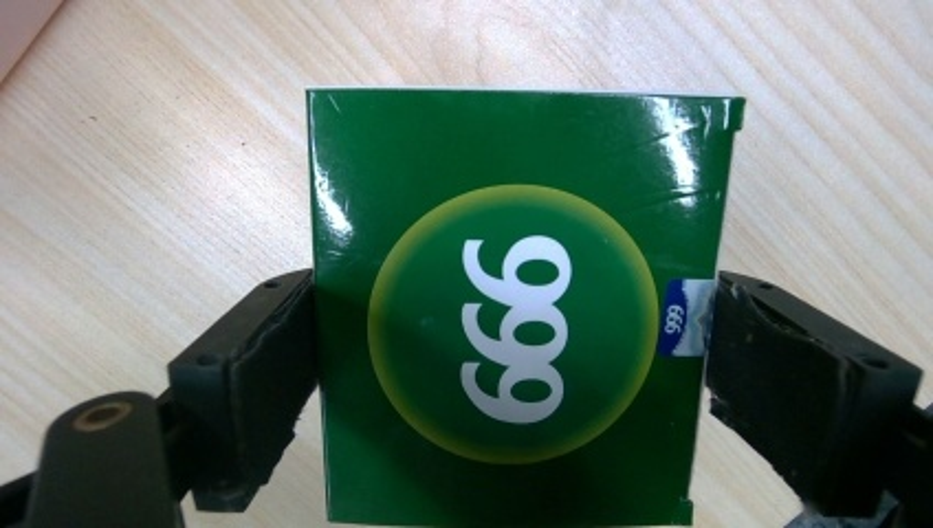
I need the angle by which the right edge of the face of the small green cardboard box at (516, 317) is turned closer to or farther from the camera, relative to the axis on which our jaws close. Closer by 3 degrees
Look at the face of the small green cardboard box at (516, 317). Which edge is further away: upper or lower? Lower
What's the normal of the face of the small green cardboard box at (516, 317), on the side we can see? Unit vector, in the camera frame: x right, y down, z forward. [-0.04, 0.21, -0.98]
